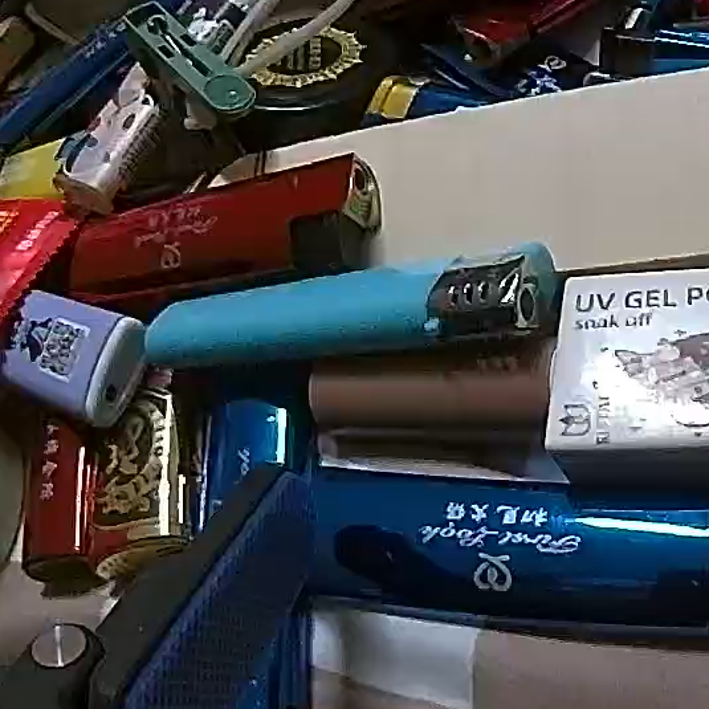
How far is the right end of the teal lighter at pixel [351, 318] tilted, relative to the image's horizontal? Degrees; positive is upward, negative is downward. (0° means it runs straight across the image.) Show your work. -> Ends: right [563, 292]; left [141, 341]
Result: 7
